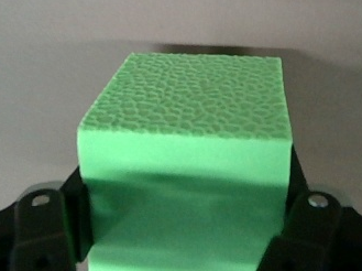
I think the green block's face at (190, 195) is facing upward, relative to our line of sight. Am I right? No
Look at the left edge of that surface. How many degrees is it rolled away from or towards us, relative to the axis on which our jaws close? Away by 5 deg
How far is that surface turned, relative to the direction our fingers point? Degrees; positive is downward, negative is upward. 7
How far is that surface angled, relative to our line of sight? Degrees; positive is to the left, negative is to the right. 10
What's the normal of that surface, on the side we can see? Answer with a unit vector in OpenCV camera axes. x=-0.16, y=0.48, z=-0.86
